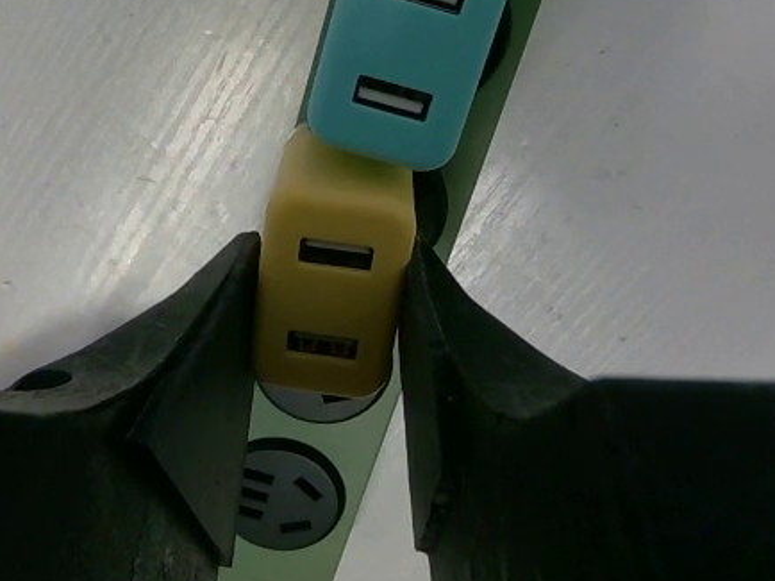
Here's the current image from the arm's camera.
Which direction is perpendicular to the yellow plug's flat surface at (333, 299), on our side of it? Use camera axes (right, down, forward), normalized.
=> [0.02, 0.48, -0.88]
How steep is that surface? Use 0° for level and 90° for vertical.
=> 3 deg
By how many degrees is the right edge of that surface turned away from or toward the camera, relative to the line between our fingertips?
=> 1 deg toward
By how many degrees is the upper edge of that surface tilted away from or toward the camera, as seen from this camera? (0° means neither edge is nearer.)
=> 29 deg toward
